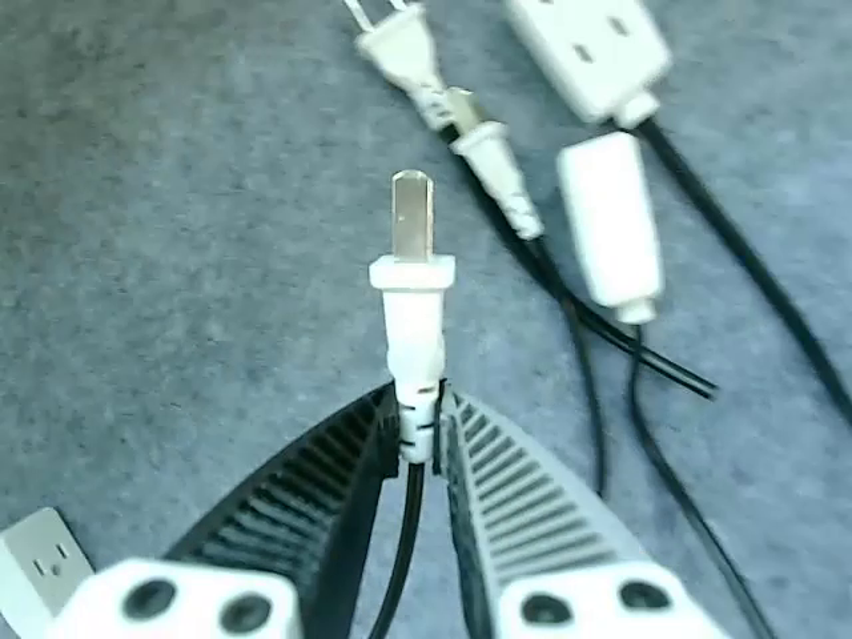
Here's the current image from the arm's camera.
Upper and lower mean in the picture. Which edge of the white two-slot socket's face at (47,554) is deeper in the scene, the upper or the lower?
the upper edge

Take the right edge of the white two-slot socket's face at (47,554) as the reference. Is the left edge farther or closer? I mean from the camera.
closer

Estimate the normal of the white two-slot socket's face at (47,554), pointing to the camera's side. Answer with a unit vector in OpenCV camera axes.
[0.84, -0.47, -0.29]

